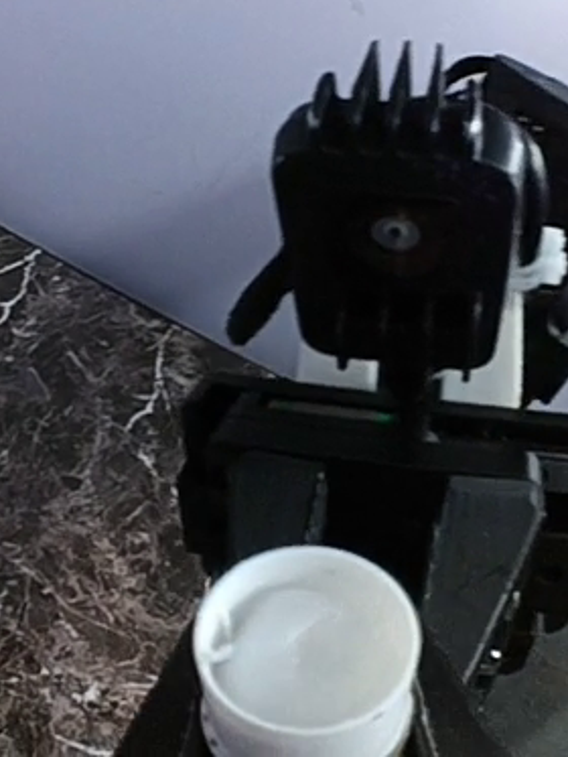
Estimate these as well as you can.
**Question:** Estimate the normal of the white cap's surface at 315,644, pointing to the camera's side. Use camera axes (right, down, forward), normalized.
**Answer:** [-0.02, -0.60, -0.80]

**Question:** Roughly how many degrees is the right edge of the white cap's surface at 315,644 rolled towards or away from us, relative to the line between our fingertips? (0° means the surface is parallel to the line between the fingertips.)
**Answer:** away from us by 1 degree

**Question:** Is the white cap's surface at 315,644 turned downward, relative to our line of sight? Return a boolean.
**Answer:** false

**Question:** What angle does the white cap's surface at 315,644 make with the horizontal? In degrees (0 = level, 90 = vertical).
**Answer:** 34 degrees

